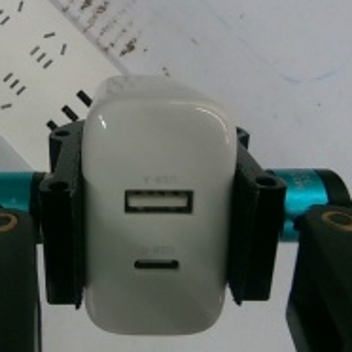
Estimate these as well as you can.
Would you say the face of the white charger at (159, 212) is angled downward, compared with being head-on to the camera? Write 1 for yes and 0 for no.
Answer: 1
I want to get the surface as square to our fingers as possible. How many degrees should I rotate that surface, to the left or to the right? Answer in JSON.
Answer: {"turn": "none", "degrees": 0}
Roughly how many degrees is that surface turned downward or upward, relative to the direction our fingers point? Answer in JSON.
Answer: {"direction": "up", "degrees": 5}
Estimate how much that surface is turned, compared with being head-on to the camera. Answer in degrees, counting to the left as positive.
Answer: -8
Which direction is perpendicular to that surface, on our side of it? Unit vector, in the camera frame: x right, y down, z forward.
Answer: [0.17, 0.32, -0.93]
